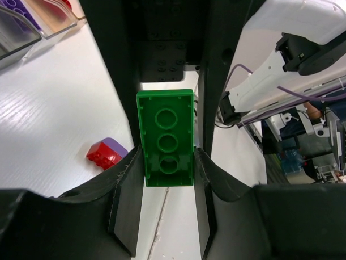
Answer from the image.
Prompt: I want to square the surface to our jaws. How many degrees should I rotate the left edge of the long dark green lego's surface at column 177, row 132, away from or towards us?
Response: Turn it 1° towards us

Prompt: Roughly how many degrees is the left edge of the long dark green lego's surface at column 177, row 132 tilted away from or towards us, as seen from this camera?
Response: 1° away

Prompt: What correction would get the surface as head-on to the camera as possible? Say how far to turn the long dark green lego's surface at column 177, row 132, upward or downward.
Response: Turn it 24° up

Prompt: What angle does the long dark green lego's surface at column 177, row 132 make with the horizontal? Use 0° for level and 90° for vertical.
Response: 70°

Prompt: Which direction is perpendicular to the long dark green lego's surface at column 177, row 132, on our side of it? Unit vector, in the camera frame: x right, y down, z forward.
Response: [-0.04, 0.40, -0.92]

